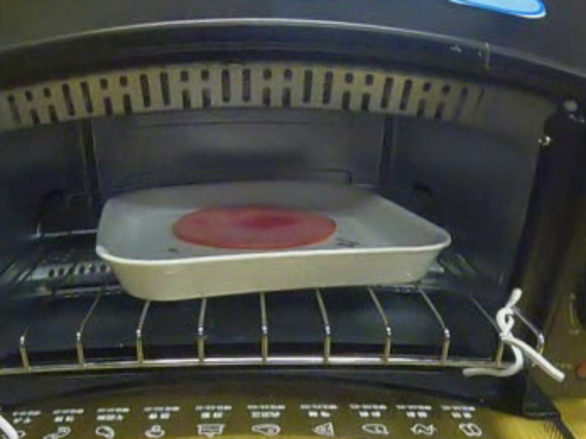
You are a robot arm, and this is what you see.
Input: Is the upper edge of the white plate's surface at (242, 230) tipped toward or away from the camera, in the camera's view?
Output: away
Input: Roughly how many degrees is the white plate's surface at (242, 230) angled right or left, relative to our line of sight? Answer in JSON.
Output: {"direction": "right", "degrees": 3}
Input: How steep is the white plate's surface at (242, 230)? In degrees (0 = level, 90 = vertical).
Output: 3°
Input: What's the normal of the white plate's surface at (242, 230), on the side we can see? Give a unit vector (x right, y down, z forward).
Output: (0.08, -0.93, -0.36)
